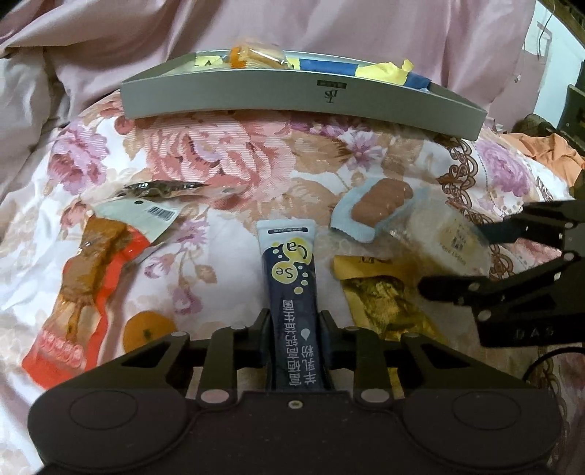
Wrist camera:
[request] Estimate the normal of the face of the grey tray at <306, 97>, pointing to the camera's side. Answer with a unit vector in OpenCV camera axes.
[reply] x=0.04, y=0.77, z=-0.63
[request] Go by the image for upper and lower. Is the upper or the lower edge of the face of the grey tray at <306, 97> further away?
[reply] the lower edge
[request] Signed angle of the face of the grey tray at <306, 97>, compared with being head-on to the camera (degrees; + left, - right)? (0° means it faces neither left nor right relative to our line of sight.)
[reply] -5
